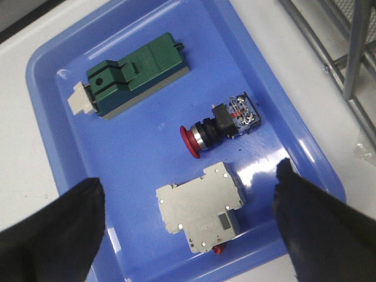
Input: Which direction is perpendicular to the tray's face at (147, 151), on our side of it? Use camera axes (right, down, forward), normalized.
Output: x=-0.29, y=-0.14, z=-0.95
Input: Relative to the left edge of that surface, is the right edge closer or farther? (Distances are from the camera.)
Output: Closer
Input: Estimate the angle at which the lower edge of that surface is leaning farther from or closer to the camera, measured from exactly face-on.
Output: 7° closer to the camera
